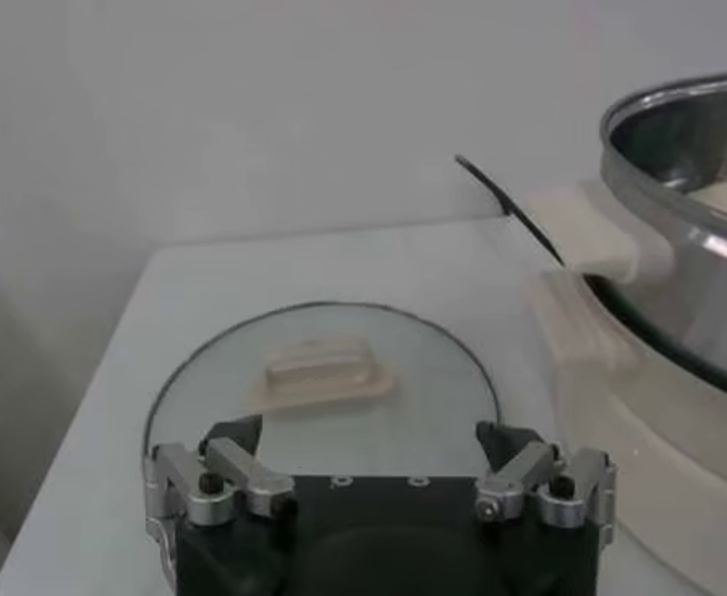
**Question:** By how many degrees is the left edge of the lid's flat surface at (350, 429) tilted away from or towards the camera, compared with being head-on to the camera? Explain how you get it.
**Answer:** Normal (right, down, forward): x=-0.04, y=-0.80, z=-0.60
Result: 4° away

